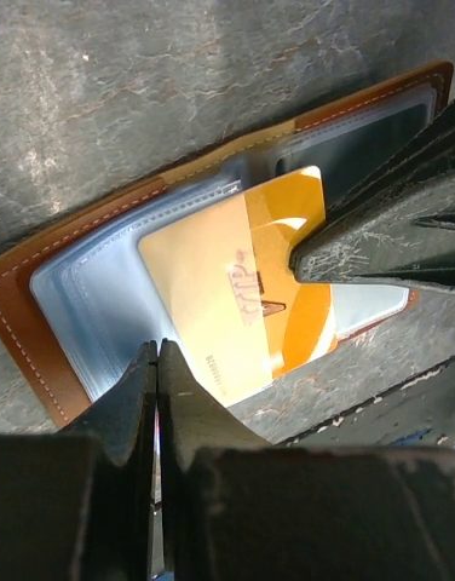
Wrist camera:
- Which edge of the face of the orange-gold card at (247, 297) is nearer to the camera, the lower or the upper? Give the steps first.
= Normal (right, down, forward): x=0.45, y=0.50, z=-0.74
Result: upper
